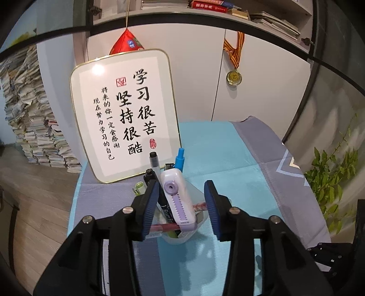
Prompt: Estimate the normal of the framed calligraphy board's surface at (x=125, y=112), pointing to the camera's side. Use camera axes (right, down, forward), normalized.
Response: [0.38, 0.29, -0.88]

